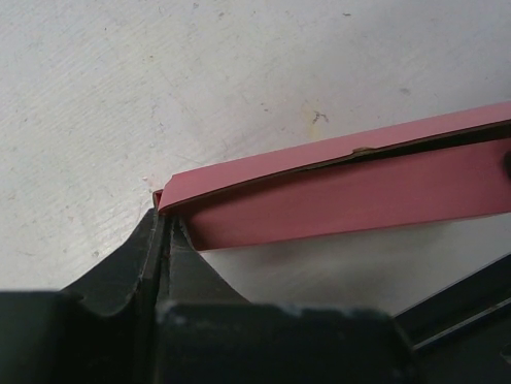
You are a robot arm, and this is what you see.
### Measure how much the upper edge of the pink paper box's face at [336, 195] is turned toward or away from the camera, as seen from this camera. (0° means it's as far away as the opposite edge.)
5 deg toward

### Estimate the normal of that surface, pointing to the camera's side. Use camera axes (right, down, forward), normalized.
x=0.00, y=0.08, z=-1.00

